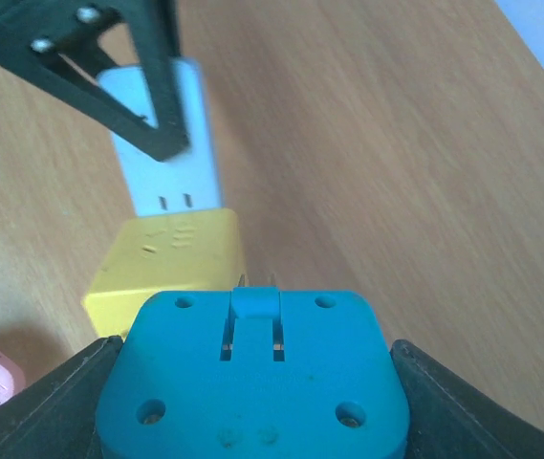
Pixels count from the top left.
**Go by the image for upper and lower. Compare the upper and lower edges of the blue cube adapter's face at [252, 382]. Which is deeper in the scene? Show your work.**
Normal (right, down, forward): x=0.01, y=-0.89, z=-0.46
Result: upper

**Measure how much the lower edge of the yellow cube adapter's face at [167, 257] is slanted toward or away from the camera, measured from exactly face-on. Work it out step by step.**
Normal (right, down, forward): x=-0.11, y=-0.82, z=-0.56
Result: 54 deg toward

